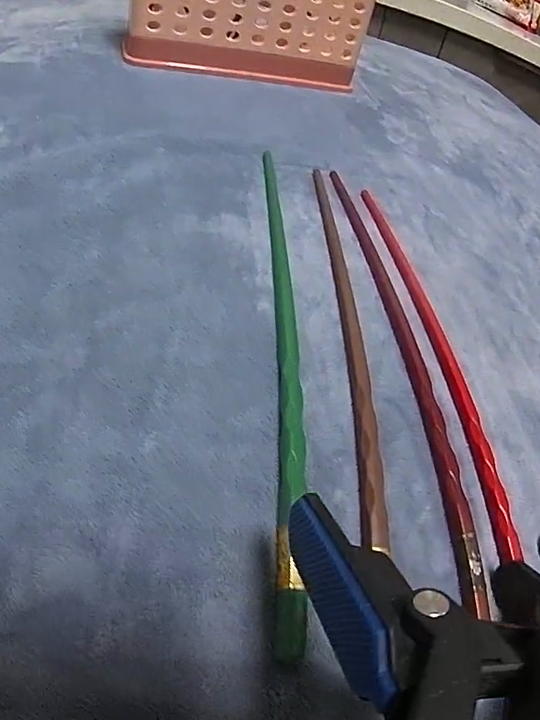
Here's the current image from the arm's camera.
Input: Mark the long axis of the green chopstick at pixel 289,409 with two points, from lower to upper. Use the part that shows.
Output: 282,666 and 267,151
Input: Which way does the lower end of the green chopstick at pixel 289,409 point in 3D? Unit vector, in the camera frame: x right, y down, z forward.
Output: (0.02, 0.79, -0.61)
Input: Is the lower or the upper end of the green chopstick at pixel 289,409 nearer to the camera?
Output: The lower end.
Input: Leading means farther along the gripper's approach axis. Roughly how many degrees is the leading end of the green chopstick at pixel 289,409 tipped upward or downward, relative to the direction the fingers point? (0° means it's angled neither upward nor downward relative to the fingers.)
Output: Upward by 38°.
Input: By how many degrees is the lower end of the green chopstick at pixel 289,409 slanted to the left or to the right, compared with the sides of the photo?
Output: To the right by 2°.
